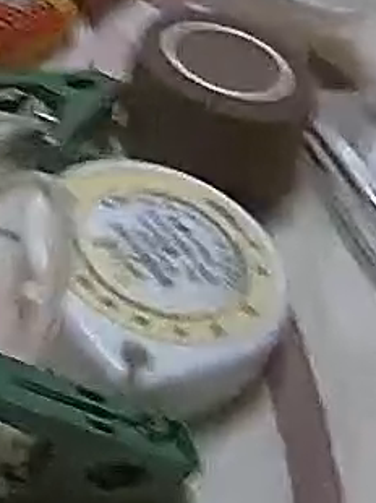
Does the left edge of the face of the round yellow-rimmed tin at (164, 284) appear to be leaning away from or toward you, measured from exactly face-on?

Toward

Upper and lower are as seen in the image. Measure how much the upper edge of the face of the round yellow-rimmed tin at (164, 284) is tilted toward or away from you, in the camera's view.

46° away

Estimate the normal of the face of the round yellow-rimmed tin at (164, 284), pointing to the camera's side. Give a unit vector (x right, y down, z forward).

[0.32, -0.70, -0.63]

